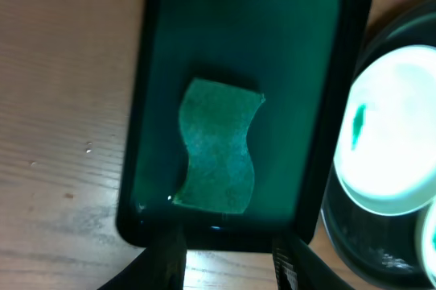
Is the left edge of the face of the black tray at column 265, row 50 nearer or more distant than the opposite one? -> Nearer.
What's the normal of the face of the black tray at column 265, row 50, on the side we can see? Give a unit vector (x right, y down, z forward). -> (0.18, 0.17, -0.97)
